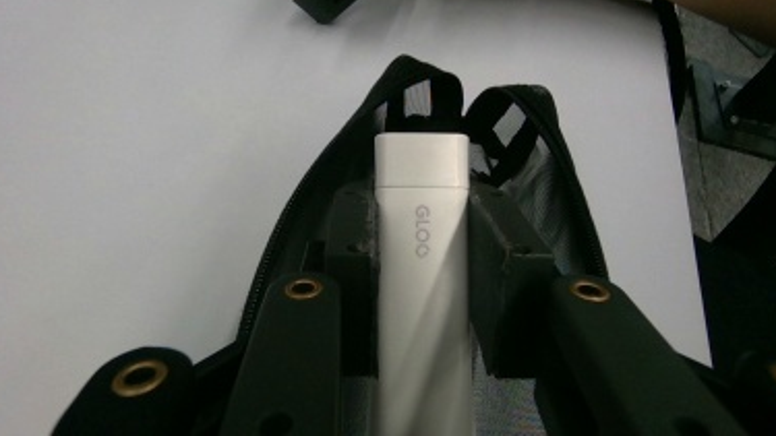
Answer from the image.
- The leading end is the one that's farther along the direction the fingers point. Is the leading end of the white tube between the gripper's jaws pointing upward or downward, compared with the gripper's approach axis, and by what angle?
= up by 61 deg
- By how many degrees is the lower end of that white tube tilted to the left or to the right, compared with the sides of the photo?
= right by 2 deg
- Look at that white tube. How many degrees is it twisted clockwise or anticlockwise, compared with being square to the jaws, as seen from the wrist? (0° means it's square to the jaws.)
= anticlockwise by 2 deg
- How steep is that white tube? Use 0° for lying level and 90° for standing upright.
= 21 deg
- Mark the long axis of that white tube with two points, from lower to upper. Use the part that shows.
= <430, 435> and <417, 133>
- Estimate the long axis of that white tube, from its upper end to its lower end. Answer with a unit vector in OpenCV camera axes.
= x=0.03, y=0.99, z=-0.14
